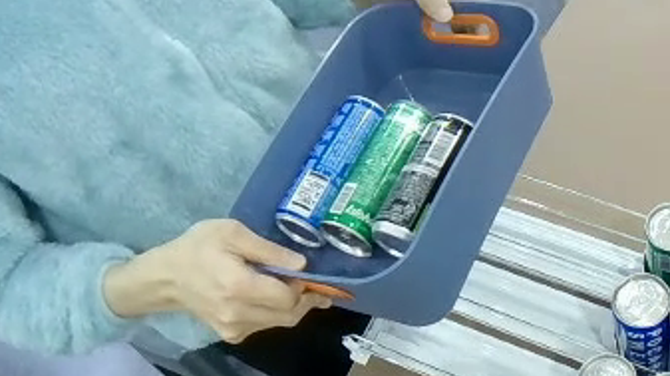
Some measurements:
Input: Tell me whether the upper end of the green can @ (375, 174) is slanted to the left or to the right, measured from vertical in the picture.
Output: Right
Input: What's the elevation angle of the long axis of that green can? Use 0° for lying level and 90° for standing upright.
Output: 6 degrees
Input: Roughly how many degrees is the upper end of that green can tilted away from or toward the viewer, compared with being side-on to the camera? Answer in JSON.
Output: {"direction": "away", "degrees": 17}
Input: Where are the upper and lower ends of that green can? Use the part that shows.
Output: (415, 103) and (337, 246)
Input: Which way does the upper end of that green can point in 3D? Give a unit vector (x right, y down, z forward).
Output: [0.46, -0.85, 0.25]
